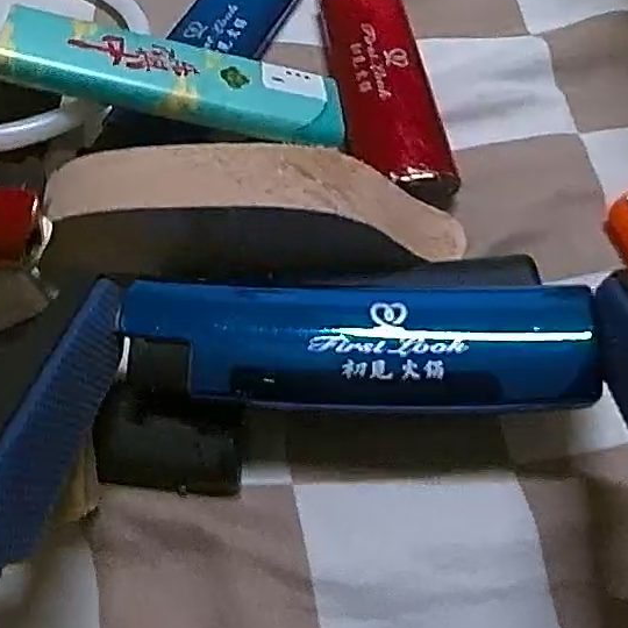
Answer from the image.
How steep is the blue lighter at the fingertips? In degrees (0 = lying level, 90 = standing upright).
4 deg
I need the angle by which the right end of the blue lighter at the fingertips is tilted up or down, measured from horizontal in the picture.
3 deg down
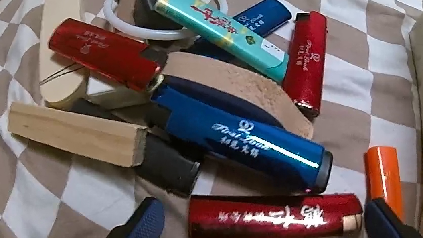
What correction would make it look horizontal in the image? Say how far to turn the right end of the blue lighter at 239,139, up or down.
turn it 23 deg up
